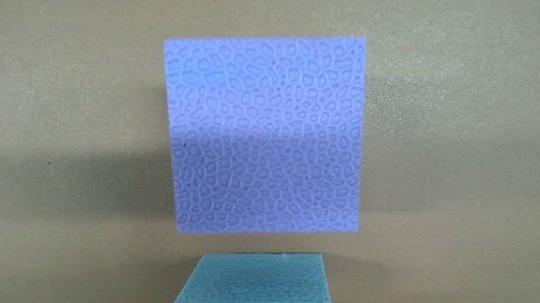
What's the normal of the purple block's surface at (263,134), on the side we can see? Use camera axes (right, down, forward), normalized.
x=-0.02, y=0.07, z=-1.00
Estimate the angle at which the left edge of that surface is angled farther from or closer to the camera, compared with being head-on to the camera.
farther from the camera by 2 degrees
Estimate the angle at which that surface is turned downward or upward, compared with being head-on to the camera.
downward by 1 degree
